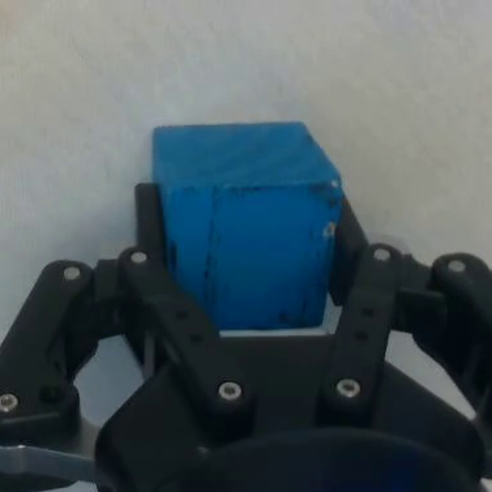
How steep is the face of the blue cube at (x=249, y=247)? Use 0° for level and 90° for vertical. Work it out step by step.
Normal (right, down, forward): x=0.10, y=0.42, z=-0.90
Up: x=0.22, y=0.46, z=-0.86
Result: 8 degrees
